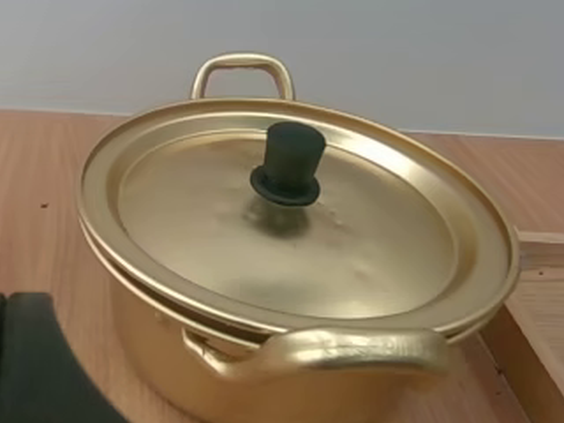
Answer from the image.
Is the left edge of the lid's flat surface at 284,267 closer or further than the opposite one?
Closer
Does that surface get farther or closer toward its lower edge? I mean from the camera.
Closer
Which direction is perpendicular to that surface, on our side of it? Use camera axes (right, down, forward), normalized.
(0.16, -0.82, -0.54)
